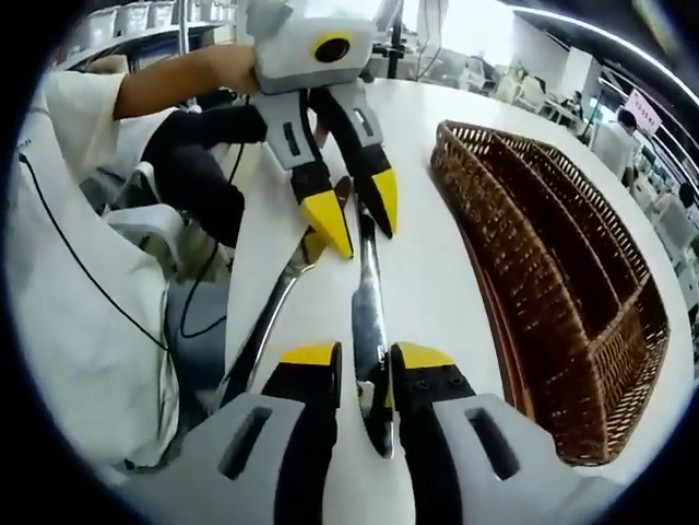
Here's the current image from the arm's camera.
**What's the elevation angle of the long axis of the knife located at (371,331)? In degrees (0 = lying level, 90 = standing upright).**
2 degrees

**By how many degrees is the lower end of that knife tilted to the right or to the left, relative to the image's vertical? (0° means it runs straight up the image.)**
2 degrees to the right

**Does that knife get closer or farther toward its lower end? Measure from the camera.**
closer

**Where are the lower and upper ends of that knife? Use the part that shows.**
(376,458) and (365,200)

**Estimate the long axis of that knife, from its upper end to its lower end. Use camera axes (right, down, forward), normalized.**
x=-0.01, y=0.82, z=-0.58

